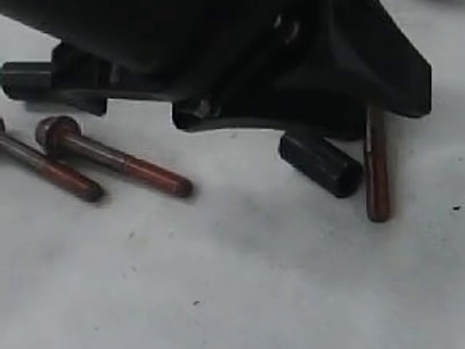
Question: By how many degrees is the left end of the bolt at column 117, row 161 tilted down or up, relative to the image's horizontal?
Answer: 23° up

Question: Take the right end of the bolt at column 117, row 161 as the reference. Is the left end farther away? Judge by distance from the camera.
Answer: yes

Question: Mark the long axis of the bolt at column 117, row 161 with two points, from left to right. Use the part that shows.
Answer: column 37, row 127 and column 192, row 192

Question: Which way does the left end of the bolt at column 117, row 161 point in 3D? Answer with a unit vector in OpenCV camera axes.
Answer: [-0.79, -0.31, 0.53]

